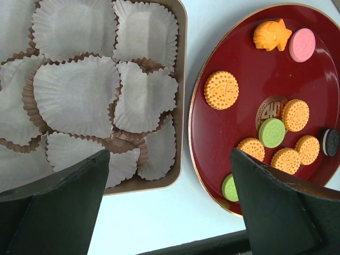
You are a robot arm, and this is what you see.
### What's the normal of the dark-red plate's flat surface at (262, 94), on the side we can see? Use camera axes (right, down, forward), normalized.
[0.32, 0.20, -0.93]

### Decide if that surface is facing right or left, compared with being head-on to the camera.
Right.

